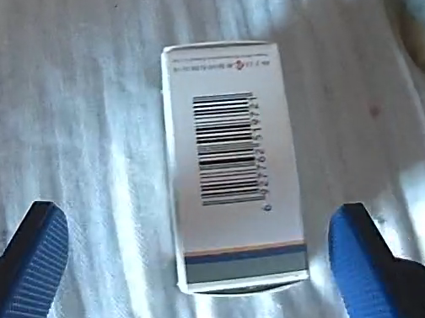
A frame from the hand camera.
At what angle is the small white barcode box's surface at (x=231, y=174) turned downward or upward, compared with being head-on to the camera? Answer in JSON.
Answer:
{"direction": "up", "degrees": 10}
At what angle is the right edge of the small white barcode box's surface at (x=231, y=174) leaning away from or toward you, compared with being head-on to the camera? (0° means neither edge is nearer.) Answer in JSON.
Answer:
{"direction": "away", "degrees": 6}
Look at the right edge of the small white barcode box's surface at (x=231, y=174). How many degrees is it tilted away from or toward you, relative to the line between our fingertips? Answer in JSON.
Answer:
{"direction": "away", "degrees": 2}
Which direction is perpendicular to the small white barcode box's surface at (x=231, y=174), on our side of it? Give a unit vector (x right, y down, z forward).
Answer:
x=0.07, y=-0.21, z=-0.98
